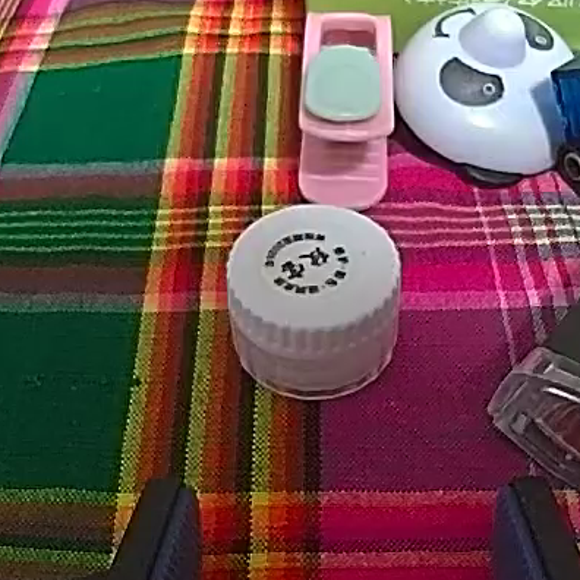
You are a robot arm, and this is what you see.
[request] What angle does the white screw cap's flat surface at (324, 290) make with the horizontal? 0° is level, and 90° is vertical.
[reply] 5 degrees
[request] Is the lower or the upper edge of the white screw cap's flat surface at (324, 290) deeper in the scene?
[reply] upper
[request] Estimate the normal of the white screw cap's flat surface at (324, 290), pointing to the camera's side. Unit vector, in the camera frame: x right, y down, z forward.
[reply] [-0.02, -0.61, -0.79]
